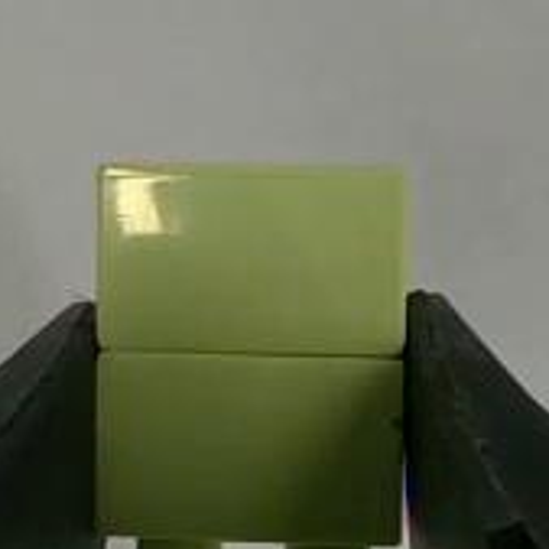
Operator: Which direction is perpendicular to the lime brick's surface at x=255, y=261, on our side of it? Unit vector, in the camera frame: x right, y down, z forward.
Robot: [-0.08, 0.08, -0.99]
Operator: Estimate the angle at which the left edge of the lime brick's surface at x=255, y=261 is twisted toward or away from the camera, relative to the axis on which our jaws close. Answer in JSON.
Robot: {"direction": "away", "degrees": 3}
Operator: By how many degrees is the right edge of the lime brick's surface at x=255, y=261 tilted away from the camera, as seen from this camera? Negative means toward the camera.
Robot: -5
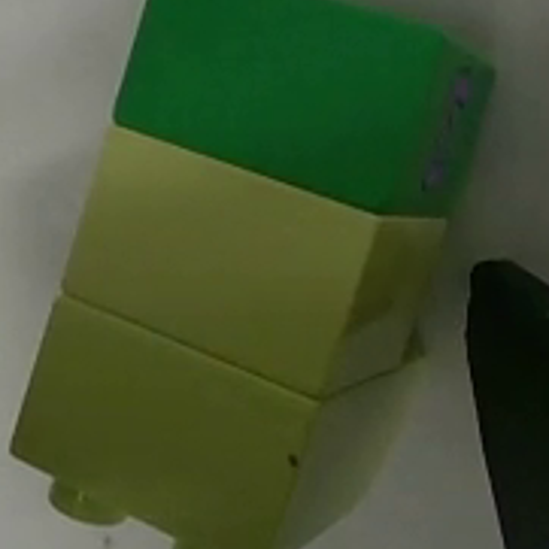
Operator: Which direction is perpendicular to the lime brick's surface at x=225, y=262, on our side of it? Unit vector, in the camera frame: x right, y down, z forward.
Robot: [-0.31, 0.08, -0.95]
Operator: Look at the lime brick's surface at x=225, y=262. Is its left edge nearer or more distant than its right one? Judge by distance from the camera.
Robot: More distant
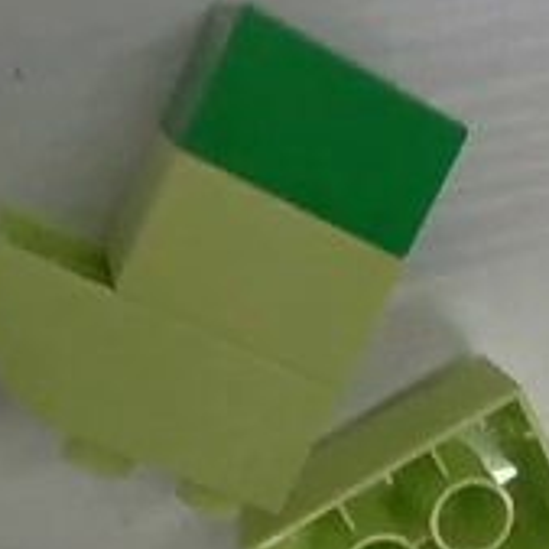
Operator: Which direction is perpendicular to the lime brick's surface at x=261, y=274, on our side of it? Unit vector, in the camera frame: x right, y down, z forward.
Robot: [0.15, 0.18, -0.97]
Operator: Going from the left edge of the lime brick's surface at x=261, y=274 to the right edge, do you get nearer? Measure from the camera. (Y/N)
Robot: N
